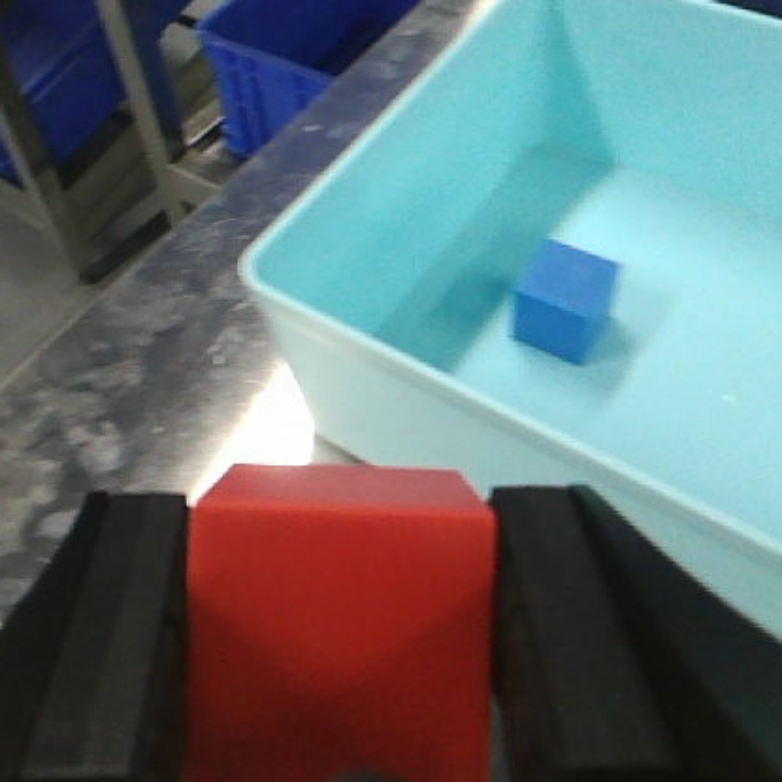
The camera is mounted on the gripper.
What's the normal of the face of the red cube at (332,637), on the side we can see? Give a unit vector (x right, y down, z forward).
x=0.06, y=0.15, z=-0.99
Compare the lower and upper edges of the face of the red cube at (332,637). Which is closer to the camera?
upper
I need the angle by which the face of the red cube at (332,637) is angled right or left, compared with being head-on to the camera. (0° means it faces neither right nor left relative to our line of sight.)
0 deg
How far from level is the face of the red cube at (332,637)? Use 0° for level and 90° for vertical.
44 deg
